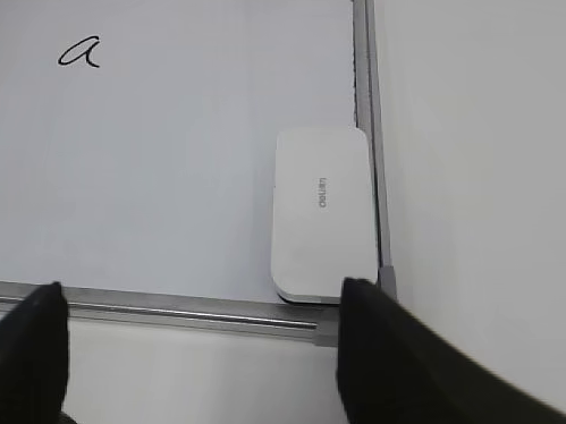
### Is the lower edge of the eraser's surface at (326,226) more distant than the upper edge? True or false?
False.

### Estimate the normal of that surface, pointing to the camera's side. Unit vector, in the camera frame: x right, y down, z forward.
x=0.01, y=-0.55, z=-0.83

